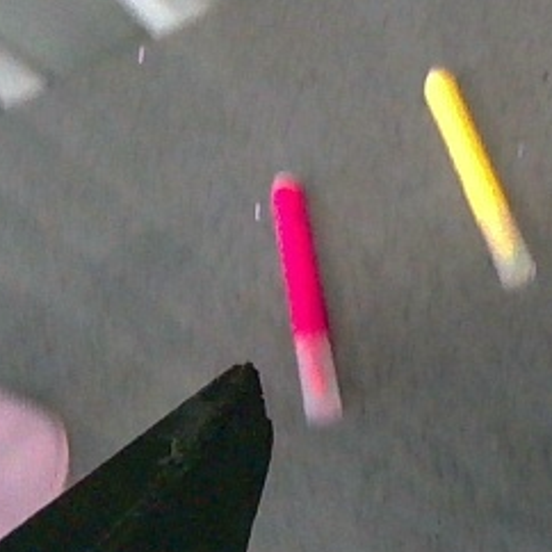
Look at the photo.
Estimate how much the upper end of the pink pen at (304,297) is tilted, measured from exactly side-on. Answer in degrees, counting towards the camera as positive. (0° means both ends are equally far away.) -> -36
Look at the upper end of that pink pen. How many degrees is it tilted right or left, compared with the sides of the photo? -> Left by 9 degrees.
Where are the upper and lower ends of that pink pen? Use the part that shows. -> (284,173) and (325,424)
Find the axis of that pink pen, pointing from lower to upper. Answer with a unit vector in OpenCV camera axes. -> [-0.12, -0.79, 0.60]
